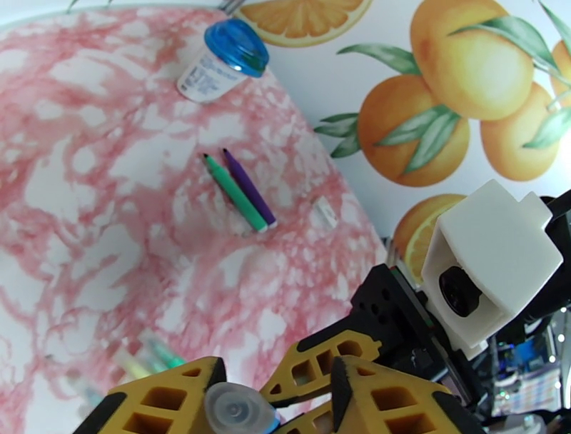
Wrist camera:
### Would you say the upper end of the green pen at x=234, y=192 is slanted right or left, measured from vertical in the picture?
Left.

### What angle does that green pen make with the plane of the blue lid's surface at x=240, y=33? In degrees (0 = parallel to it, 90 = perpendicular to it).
2 degrees.

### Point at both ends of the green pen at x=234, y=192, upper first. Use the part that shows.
x=204, y=154 and x=264, y=231

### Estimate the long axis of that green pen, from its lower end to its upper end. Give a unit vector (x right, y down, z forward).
[-0.58, -0.77, -0.25]

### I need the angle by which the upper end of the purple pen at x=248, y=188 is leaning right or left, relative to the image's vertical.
34 degrees left.

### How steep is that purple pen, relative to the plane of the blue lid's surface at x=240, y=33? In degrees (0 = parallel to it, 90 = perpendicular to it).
8 degrees.

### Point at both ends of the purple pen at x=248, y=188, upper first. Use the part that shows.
x=222, y=149 and x=275, y=226

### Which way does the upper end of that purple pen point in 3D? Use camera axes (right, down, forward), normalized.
[-0.56, -0.83, -0.09]

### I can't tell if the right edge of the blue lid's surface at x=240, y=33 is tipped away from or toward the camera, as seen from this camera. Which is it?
Away.

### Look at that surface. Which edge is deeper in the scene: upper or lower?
Upper.

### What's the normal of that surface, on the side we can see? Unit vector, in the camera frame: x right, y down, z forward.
[0.65, -0.20, -0.73]

